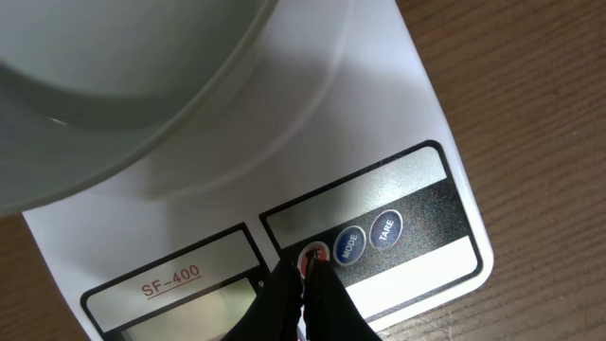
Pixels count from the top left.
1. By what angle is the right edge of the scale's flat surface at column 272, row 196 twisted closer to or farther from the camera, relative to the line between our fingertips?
Farther from the camera by 2 deg
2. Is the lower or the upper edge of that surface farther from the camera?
The lower edge
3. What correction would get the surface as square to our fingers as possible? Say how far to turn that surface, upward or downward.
Turn it downward by 18 deg
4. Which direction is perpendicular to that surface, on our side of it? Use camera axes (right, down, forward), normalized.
[0.02, 0.14, -0.99]
